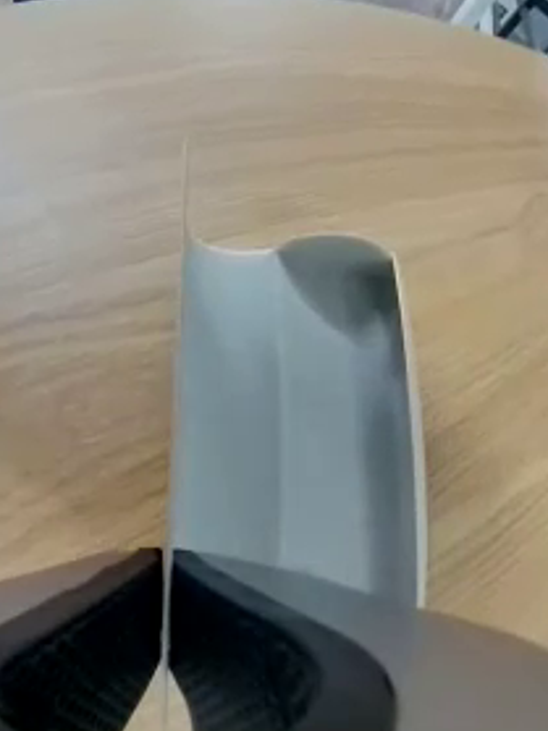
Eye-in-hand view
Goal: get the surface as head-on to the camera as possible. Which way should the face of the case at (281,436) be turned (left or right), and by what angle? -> Turn it left by 22°
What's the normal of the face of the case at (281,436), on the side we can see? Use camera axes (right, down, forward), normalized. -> x=0.36, y=-0.25, z=-0.90
